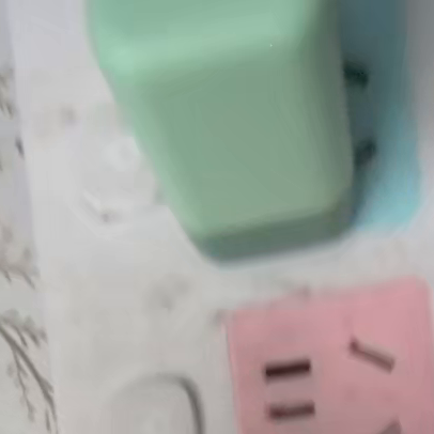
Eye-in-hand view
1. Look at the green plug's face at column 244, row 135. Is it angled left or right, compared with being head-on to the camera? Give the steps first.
Normal (right, down, forward): x=0.11, y=0.89, z=-0.44
Result: Right
